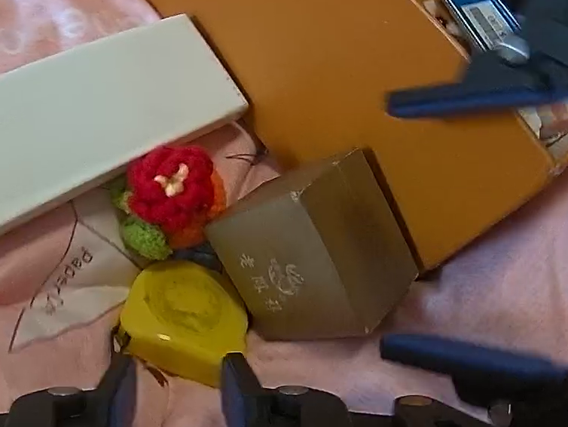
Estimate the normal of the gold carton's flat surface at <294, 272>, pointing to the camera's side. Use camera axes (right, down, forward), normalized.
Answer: x=-0.53, y=0.40, z=-0.75
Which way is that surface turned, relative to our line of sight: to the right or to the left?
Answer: left
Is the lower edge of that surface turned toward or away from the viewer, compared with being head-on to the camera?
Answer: away
